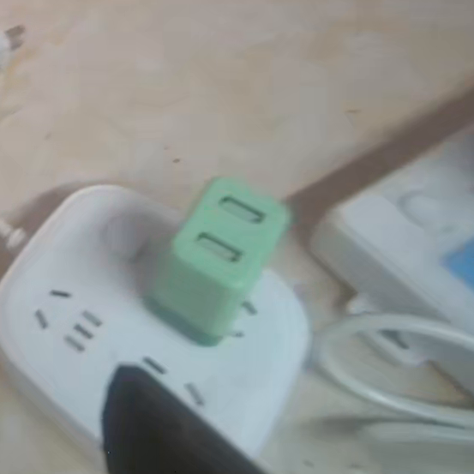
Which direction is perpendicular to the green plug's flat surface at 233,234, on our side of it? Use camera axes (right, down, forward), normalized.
x=0.21, y=-0.55, z=-0.81
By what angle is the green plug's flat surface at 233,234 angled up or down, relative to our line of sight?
Up by 34°.
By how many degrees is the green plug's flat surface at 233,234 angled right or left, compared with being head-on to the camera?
Right by 14°.
